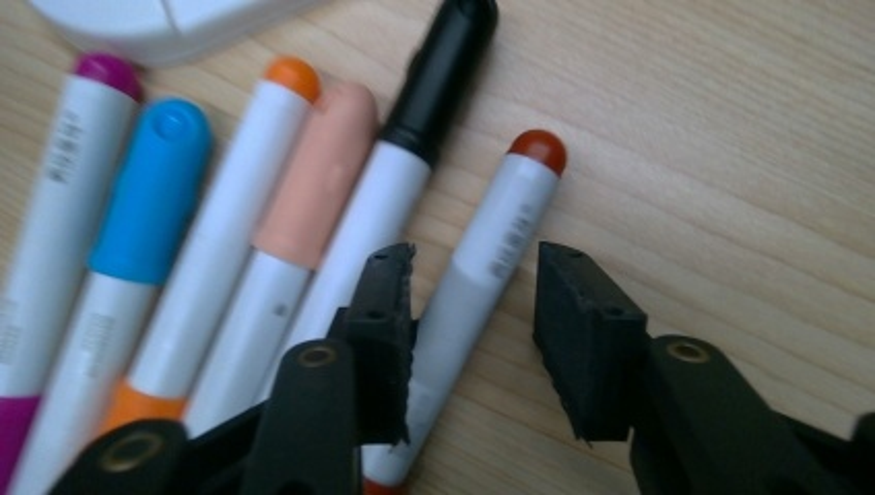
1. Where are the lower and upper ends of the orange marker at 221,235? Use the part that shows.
133,433 and 299,59
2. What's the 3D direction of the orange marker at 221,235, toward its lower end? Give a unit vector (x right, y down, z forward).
(-0.38, 0.92, -0.07)
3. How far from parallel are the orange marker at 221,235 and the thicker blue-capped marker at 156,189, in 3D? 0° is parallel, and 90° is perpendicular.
6 deg
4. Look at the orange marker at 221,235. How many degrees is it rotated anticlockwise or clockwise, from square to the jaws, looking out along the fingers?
24 deg clockwise
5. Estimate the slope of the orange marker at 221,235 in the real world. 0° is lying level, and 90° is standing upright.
0 deg
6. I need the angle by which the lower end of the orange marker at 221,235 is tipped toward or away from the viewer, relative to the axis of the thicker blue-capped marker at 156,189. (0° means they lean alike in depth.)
3 deg away
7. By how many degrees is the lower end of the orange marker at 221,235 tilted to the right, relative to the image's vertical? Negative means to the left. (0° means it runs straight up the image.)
-24
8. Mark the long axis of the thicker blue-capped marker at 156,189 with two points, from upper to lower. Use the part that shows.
187,101 and 124,279
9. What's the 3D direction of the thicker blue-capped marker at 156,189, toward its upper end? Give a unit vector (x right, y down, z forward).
(0.29, -0.96, 0.08)
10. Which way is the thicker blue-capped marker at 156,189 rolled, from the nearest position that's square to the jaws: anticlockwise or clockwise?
clockwise
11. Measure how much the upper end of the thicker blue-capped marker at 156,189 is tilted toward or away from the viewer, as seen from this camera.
1 deg away
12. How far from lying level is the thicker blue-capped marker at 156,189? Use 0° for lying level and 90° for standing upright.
0 deg
